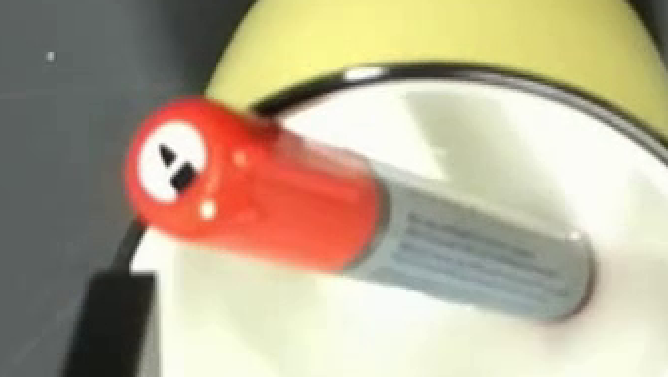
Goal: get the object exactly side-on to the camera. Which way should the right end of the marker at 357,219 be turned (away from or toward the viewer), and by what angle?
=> turn it toward the viewer by 60 deg
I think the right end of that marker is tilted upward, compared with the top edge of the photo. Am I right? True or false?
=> false
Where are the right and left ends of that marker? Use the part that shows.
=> 590,290 and 129,149
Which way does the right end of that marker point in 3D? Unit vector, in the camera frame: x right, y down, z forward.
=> (0.53, 0.17, 0.83)
